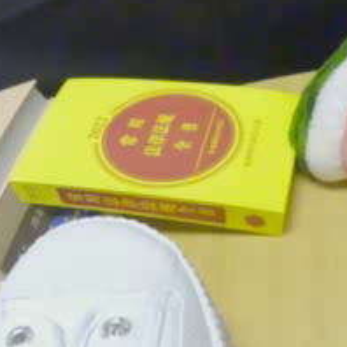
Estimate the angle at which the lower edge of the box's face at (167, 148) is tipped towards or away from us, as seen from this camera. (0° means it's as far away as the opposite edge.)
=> Towards us by 42°.
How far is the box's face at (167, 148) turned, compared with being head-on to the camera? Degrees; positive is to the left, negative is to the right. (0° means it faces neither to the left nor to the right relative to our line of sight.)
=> 8
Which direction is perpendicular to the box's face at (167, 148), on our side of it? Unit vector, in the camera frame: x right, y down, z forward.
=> [-0.10, -0.63, -0.77]
